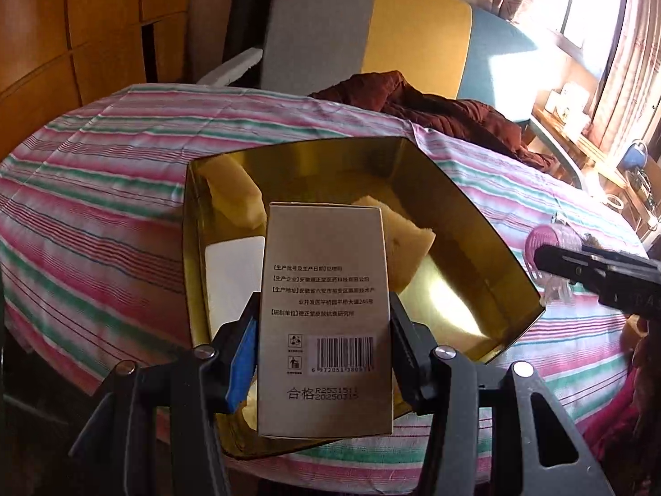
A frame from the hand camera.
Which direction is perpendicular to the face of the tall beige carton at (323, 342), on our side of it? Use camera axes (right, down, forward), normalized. [0.10, -0.44, -0.89]
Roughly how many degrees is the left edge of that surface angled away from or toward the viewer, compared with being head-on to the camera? 5° toward.
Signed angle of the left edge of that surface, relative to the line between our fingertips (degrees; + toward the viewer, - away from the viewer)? 4
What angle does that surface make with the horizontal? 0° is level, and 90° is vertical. 12°.
